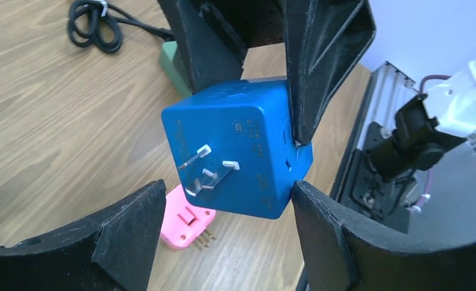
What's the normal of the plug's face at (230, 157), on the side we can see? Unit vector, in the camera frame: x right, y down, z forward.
x=-0.48, y=0.38, z=-0.79
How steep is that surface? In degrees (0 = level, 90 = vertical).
75°.
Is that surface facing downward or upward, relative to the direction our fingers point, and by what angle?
24° upward.
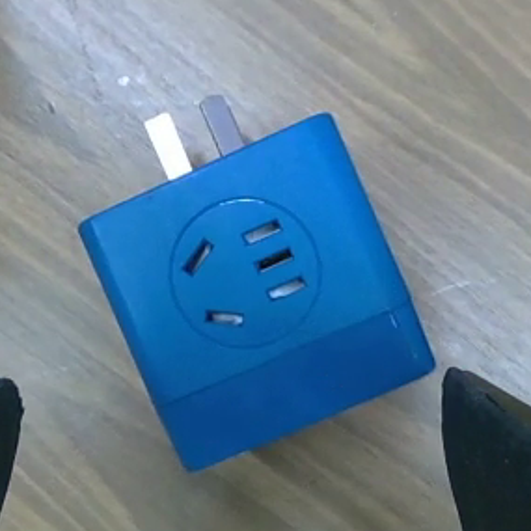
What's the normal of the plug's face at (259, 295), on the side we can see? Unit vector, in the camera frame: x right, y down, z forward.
x=-0.07, y=0.00, z=-1.00
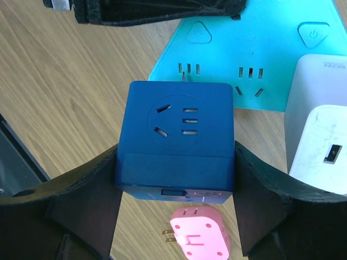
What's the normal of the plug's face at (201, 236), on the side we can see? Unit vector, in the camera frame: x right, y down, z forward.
x=-0.32, y=0.44, z=-0.84
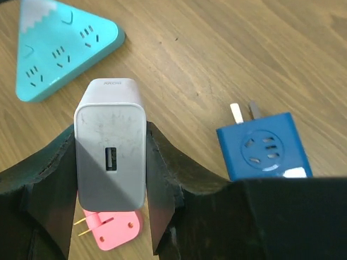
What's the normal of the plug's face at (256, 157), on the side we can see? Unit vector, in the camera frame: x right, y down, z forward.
x=-0.17, y=-0.08, z=-0.98
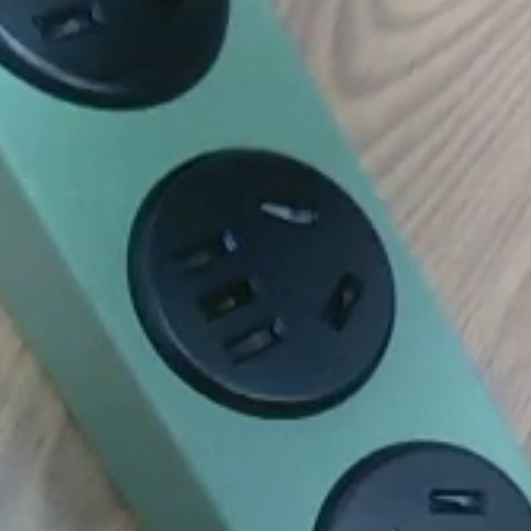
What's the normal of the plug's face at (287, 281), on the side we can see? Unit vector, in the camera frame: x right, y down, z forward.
x=0.34, y=-0.34, z=-0.88
